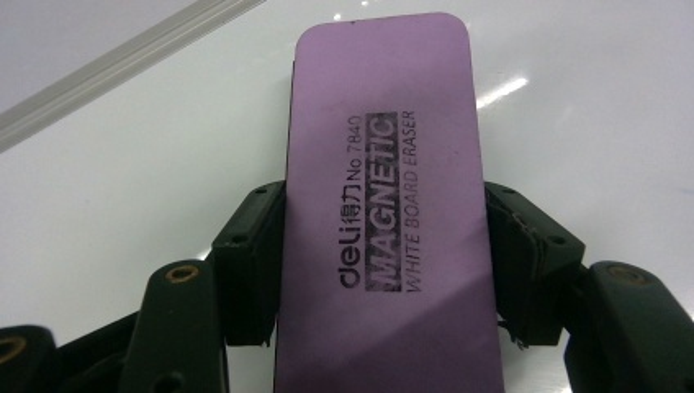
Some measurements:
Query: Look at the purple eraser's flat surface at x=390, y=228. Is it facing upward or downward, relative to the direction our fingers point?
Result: Upward
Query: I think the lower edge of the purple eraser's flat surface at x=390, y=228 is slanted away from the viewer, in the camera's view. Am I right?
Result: No
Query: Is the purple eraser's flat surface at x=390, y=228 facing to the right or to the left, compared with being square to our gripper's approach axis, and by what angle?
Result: 8 degrees to the left
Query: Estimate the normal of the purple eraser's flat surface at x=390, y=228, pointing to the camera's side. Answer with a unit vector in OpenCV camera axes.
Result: [-0.12, -0.24, -0.96]
